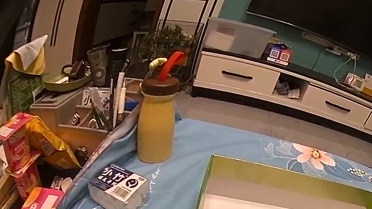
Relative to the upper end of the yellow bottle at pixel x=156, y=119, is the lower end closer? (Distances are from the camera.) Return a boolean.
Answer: False
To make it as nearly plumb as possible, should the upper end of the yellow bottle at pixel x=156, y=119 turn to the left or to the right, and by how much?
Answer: 0°.
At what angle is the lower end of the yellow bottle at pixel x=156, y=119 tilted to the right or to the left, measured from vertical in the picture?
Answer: Left by 5°.
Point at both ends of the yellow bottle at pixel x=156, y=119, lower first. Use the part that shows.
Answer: x=154, y=163 and x=162, y=77
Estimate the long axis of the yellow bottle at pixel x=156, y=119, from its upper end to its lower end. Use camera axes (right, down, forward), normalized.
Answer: x=-0.11, y=0.94, z=0.32
